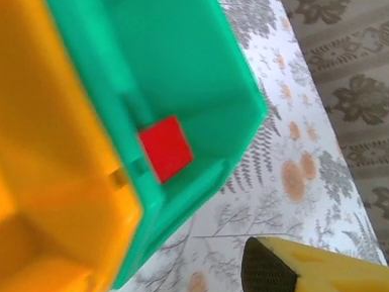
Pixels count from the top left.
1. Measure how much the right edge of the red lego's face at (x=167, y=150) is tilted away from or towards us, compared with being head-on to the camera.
48° away from us
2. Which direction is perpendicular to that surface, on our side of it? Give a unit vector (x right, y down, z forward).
[0.77, -0.21, -0.60]
